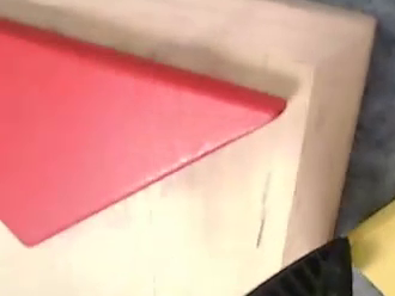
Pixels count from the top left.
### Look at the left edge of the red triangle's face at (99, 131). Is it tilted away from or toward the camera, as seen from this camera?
away

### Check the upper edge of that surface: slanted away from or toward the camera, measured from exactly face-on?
toward

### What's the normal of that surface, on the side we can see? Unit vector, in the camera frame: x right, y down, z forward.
(-0.37, 0.35, -0.86)

